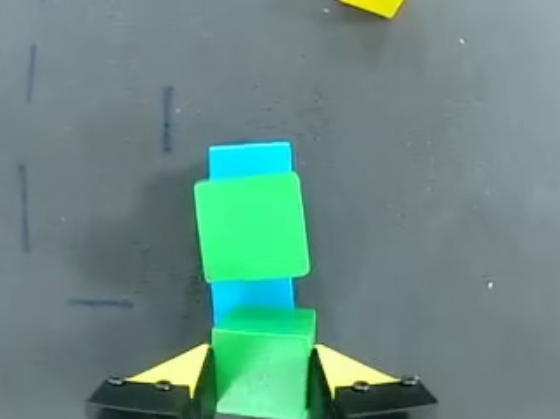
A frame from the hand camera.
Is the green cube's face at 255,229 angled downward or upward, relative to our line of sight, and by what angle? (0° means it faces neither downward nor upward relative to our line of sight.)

Downward by 3 degrees

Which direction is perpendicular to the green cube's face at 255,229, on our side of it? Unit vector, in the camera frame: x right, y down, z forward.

x=0.05, y=0.00, z=-1.00

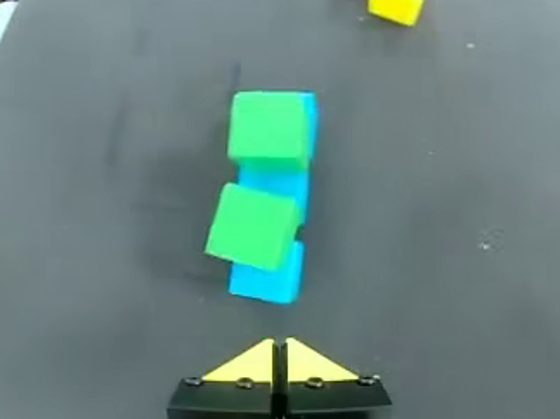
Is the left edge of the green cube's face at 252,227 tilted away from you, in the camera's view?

Yes

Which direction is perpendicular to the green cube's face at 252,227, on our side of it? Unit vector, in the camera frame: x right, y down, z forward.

x=-0.14, y=-0.15, z=-0.98

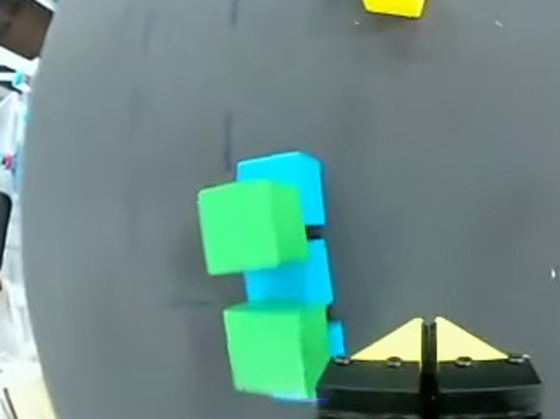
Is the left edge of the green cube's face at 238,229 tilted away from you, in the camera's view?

Yes

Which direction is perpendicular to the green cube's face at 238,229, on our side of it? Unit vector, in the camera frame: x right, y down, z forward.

x=-0.41, y=-0.05, z=-0.91

